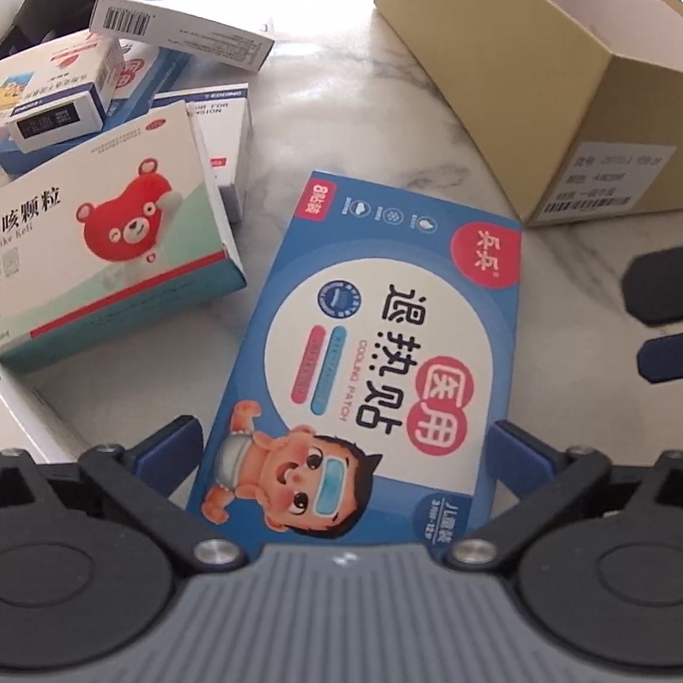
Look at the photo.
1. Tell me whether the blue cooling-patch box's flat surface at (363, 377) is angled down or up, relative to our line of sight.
Up.
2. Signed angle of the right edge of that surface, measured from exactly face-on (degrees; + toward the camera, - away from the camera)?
-5
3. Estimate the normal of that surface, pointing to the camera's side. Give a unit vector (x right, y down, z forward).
(0.04, -0.39, -0.92)
